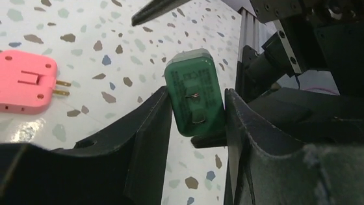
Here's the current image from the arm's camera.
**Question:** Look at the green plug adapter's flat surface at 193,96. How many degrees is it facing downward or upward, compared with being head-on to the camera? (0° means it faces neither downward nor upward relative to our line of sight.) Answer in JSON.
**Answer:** {"direction": "down", "degrees": 16}

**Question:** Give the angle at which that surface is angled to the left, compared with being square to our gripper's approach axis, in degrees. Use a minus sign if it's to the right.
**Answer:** -2

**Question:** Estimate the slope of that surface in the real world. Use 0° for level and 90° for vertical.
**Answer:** 61 deg

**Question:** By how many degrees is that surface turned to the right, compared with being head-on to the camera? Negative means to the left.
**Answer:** -2

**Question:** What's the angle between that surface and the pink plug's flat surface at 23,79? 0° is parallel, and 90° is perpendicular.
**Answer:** 61 deg

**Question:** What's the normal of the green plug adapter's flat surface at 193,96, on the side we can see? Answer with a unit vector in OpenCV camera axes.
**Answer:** x=-0.08, y=0.30, z=-0.95

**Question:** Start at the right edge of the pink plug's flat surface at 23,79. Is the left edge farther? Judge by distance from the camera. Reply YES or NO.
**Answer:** NO

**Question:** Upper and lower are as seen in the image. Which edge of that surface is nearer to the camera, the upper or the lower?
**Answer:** the lower edge

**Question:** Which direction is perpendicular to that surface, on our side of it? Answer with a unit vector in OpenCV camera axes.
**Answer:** x=0.51, y=-0.50, z=-0.70

